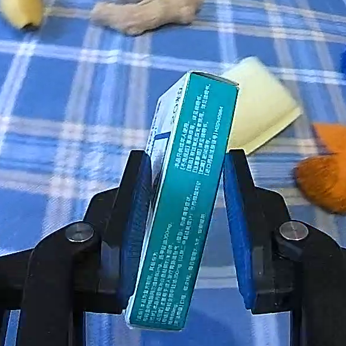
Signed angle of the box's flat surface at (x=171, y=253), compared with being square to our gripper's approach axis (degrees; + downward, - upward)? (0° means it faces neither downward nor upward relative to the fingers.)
-31

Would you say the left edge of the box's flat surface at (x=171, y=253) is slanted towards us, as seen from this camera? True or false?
true

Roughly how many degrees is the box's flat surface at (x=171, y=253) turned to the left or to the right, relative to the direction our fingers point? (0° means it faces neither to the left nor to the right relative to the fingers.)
14 degrees right

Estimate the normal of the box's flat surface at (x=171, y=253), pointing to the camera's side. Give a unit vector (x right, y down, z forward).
[0.18, 0.01, -0.98]

